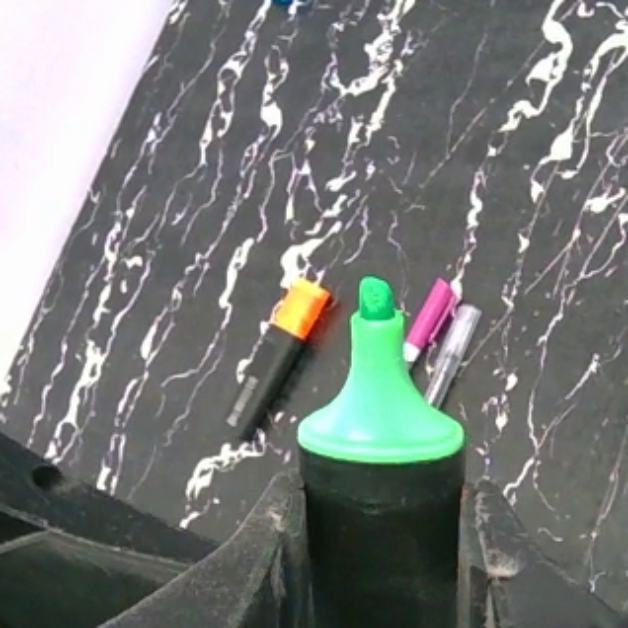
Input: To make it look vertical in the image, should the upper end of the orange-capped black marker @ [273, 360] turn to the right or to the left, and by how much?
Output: turn it to the left by 27 degrees
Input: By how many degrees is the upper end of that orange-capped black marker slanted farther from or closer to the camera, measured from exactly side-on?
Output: closer to the camera by 5 degrees
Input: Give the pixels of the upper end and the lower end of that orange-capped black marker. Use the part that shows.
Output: [313, 282] and [233, 438]
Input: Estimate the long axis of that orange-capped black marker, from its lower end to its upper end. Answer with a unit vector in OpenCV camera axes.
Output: [0.46, -0.89, -0.01]
